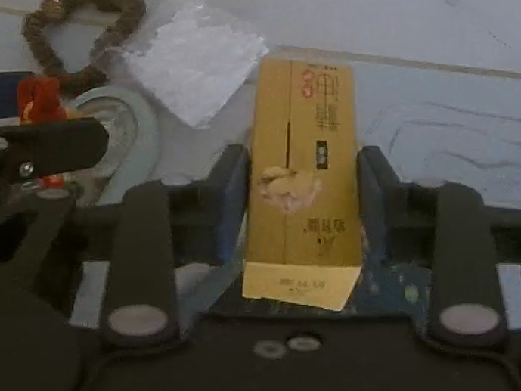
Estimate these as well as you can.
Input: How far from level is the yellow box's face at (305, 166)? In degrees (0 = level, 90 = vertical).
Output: 12 degrees
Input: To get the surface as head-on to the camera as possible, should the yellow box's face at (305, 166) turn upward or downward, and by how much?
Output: turn it downward by 32 degrees
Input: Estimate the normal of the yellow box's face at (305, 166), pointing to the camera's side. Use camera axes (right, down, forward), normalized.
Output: [0.00, -0.48, -0.87]
